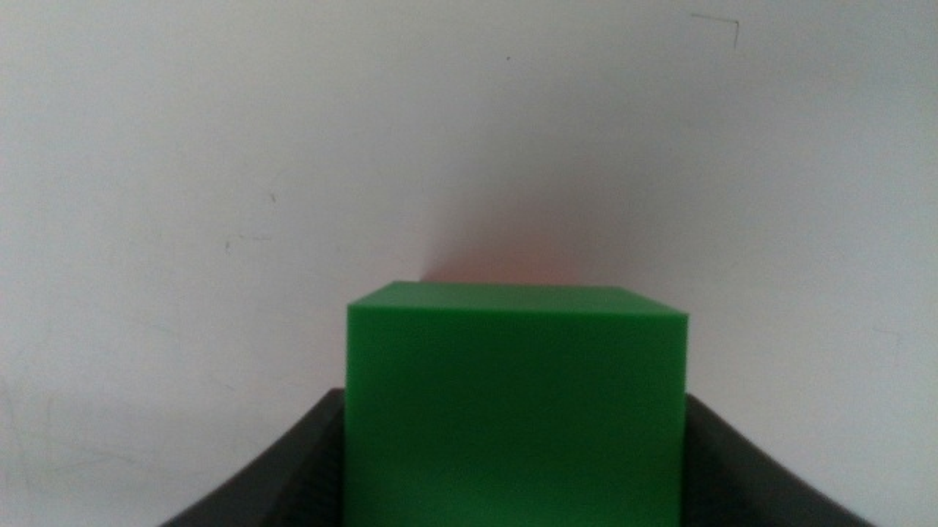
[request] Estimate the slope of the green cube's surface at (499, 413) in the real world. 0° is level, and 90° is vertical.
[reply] 9 degrees.
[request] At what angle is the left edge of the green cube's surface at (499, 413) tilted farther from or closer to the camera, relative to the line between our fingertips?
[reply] 1 degree closer to the camera.
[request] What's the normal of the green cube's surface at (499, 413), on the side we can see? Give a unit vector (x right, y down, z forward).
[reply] [0.02, -0.07, -1.00]
